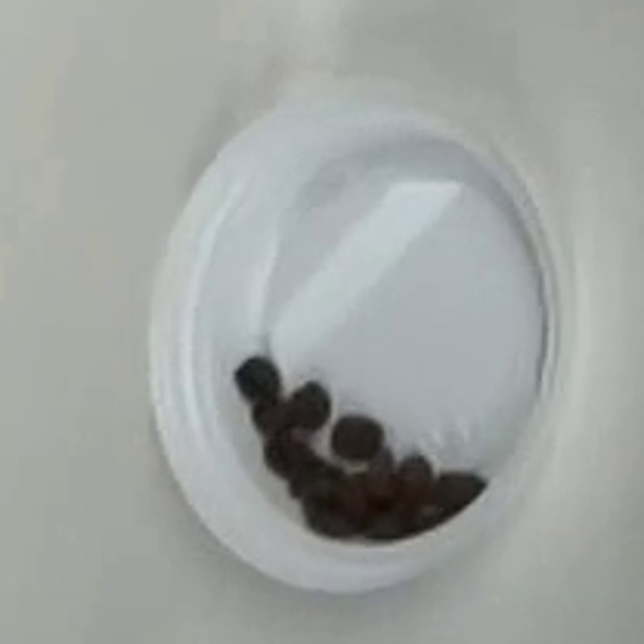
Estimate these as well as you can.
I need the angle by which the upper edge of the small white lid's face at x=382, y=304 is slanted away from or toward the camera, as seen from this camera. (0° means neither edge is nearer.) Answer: Away by 4°
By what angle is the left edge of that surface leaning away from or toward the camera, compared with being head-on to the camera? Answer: Away by 36°
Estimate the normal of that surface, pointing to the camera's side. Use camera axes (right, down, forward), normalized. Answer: x=-0.61, y=-0.04, z=-0.79
